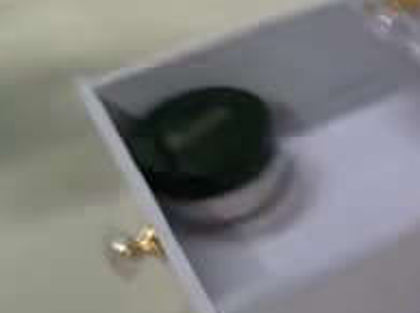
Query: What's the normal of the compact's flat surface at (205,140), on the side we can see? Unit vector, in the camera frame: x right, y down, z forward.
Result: x=-0.25, y=-0.73, z=-0.64
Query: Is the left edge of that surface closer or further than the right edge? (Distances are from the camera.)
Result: further
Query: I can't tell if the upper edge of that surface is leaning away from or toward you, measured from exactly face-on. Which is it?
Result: away from me
